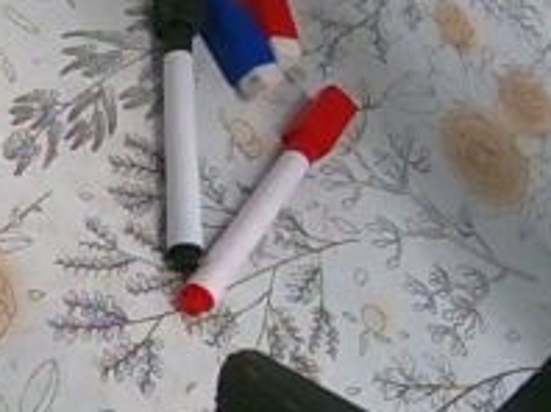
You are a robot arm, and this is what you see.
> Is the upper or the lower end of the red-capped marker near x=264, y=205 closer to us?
lower
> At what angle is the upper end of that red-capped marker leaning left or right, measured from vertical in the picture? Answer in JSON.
{"direction": "right", "degrees": 35}
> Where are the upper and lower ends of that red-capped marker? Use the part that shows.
x=345, y=92 and x=186, y=315
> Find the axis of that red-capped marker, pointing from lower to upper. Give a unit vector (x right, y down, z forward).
(0.40, -0.59, 0.70)
